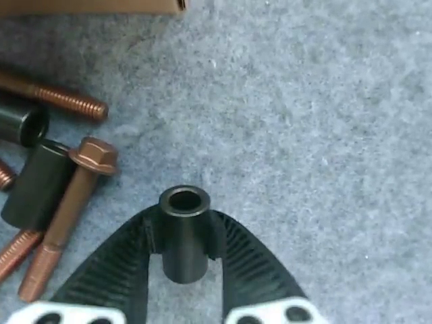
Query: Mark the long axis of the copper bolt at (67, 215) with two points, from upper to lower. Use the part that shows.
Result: (102, 141) and (27, 301)
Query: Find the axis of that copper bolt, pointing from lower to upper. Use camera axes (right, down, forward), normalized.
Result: x=0.47, y=-0.87, z=-0.15
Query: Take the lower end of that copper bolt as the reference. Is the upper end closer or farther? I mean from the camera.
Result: closer
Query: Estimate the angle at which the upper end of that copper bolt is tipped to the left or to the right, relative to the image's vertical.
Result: to the right by 25°
